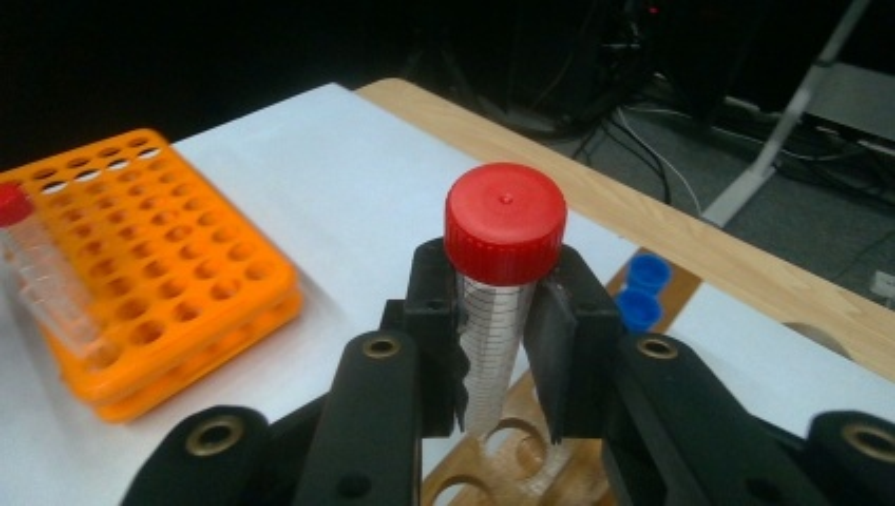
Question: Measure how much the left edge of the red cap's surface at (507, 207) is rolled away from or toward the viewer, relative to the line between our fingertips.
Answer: 2 degrees toward

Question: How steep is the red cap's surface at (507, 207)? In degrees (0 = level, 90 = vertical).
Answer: 10 degrees

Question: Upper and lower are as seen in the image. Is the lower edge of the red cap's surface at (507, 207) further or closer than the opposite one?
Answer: closer

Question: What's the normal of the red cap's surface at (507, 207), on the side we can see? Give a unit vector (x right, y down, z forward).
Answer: (0.04, -0.58, -0.82)

